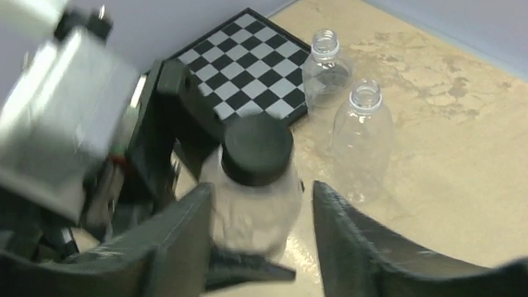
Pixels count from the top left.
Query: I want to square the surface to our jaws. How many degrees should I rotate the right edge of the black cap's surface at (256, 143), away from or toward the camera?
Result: Turn it 1° away from the camera.
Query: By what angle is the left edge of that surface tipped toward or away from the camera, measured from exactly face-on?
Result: 2° away.
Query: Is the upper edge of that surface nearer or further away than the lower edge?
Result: Further away.
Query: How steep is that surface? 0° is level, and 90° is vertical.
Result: 11°.
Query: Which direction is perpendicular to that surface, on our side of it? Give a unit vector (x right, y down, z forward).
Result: (-0.02, -0.52, -0.86)
